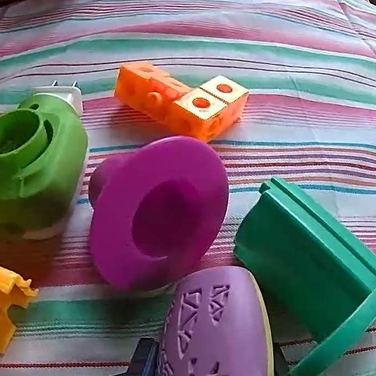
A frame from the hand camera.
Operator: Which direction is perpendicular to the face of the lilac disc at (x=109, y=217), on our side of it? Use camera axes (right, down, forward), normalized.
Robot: (0.62, 0.31, -0.72)
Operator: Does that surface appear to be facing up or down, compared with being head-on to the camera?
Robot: Down
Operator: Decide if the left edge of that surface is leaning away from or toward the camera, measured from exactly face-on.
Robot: Toward the camera
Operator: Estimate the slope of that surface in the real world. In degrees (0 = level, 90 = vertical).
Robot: 63 deg
